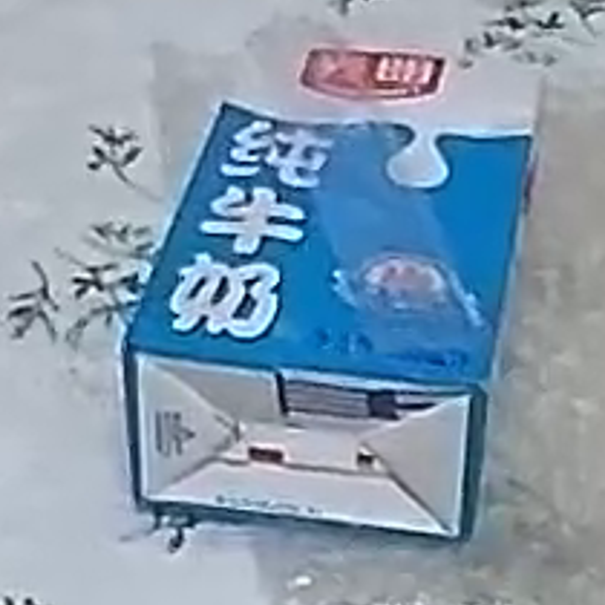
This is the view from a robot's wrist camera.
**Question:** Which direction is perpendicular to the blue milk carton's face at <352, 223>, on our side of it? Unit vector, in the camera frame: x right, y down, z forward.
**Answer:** (0.01, -0.77, -0.63)

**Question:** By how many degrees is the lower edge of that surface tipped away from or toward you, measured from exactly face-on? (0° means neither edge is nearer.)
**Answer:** 53 degrees toward

